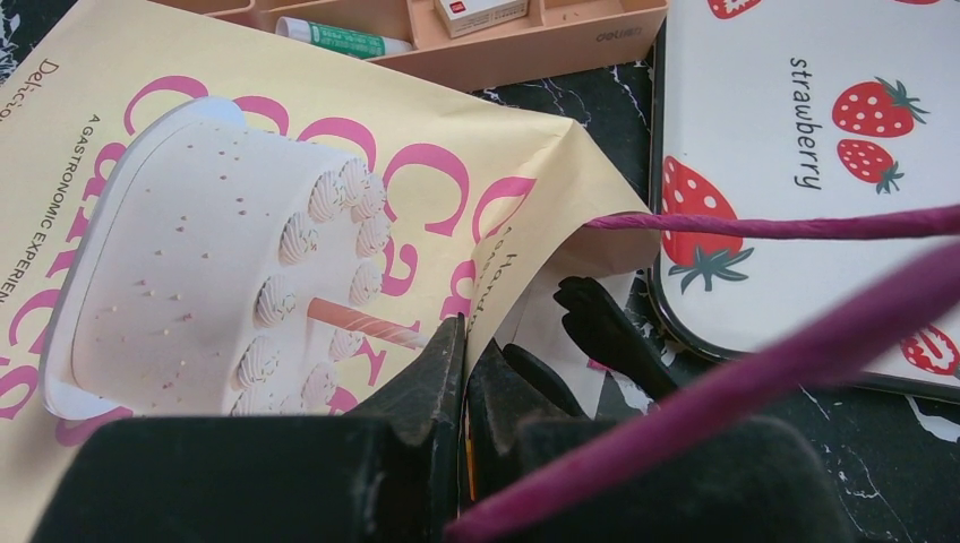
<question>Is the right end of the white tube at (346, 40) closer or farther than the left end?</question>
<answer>Farther.</answer>
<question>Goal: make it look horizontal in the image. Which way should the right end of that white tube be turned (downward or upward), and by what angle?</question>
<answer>Turn it up by 11 degrees.</answer>
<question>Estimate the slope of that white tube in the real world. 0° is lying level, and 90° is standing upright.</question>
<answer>33 degrees.</answer>
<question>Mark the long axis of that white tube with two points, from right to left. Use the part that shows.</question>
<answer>(412, 53) and (275, 27)</answer>
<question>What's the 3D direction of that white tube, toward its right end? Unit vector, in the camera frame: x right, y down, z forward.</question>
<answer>x=0.75, y=-0.12, z=0.65</answer>
